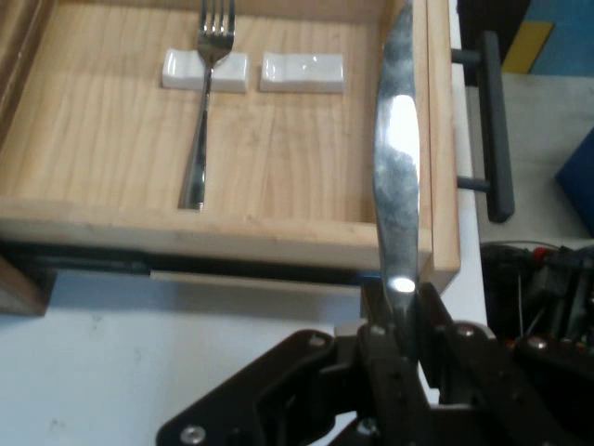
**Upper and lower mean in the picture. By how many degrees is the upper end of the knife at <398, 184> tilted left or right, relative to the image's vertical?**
1° left

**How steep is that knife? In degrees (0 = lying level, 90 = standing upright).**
18°

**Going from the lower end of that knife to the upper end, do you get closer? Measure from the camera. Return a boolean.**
false

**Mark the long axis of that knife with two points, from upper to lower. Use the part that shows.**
<397, 1> and <401, 359>

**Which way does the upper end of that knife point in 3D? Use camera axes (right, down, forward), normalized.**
[0.01, -0.99, 0.11]

